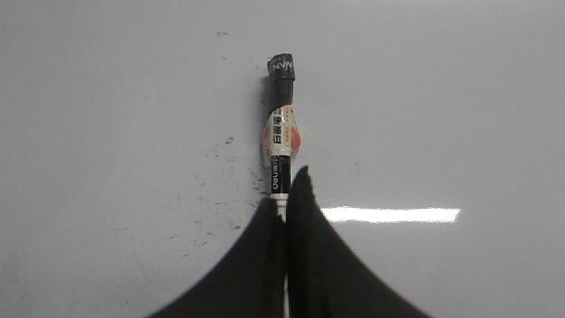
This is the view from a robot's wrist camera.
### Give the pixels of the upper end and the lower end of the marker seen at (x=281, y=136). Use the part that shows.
(x=281, y=53) and (x=280, y=219)

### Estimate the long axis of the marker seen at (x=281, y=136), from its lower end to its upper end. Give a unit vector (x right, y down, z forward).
x=0.00, y=-1.00, z=0.03

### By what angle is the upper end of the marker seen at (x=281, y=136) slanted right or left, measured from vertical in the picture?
0 degrees.

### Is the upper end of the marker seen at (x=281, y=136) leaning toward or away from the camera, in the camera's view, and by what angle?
Away by 5 degrees.

